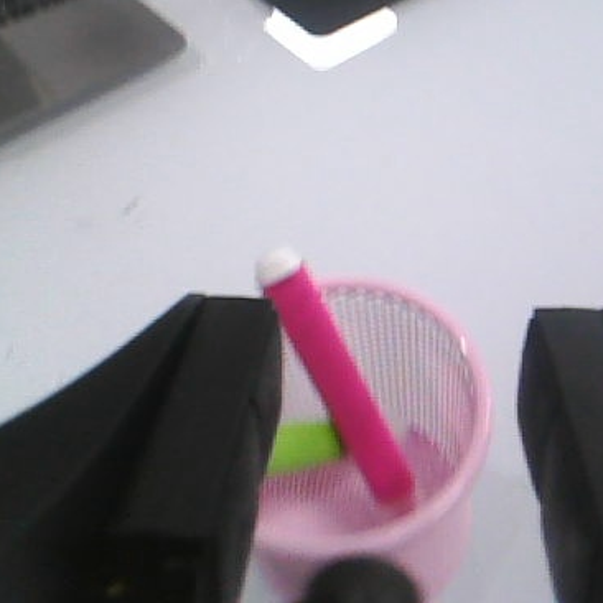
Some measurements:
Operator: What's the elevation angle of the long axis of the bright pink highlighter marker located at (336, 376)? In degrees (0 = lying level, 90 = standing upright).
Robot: 58°
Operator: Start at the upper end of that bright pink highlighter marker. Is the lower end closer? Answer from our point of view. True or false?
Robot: False
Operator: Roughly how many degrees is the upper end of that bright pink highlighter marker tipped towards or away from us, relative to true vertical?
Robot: Away from us by 29°
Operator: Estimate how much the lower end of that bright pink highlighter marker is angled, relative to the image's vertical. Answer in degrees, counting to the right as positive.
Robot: 27
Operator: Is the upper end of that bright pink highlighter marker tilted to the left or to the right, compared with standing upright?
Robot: To the left
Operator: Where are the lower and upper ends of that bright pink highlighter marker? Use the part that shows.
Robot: (405, 509) and (272, 251)
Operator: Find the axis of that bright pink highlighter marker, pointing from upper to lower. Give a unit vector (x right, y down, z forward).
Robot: (0.42, 0.80, 0.43)
